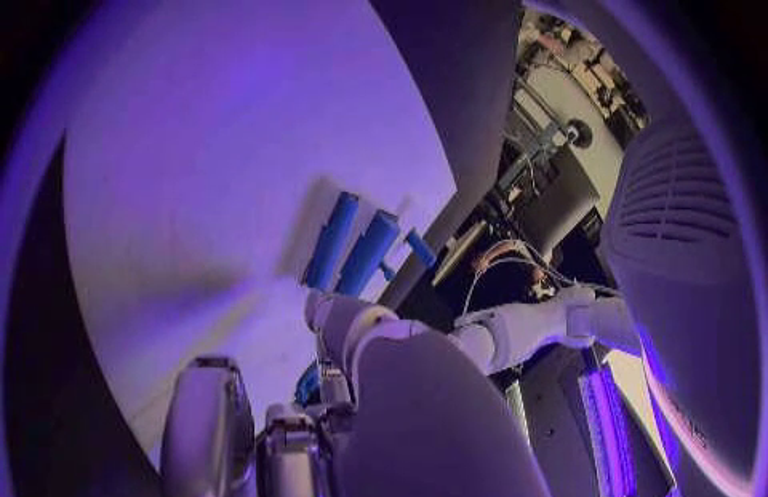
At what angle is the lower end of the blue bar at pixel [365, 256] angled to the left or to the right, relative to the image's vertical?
Left by 32°
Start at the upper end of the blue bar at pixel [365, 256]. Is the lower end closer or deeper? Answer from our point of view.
Deeper
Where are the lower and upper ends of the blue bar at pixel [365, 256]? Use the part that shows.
[341, 297] and [392, 215]
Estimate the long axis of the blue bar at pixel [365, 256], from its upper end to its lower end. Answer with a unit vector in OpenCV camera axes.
[-0.61, 0.74, 0.30]
